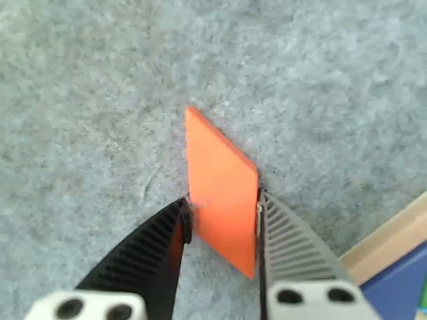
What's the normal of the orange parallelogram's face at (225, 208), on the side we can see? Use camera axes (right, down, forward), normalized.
(-0.17, 0.40, -0.90)

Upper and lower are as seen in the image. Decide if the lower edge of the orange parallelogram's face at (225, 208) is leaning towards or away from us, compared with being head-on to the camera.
Away.

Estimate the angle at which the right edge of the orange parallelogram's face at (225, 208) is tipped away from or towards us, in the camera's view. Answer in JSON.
{"direction": "towards", "degrees": 9}

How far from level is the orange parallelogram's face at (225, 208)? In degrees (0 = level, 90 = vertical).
7 degrees.

